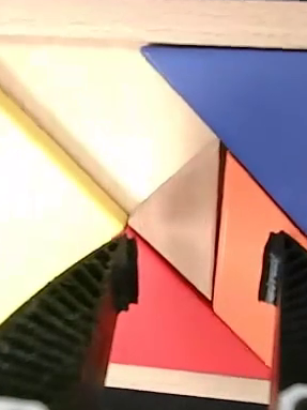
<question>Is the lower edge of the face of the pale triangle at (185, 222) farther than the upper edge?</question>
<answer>yes</answer>
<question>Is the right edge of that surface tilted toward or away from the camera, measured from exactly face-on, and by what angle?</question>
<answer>toward the camera by 6°</answer>
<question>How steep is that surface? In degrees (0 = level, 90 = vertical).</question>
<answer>2°</answer>
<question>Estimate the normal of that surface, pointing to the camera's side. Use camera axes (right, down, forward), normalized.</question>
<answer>x=-0.15, y=0.39, z=-0.91</answer>
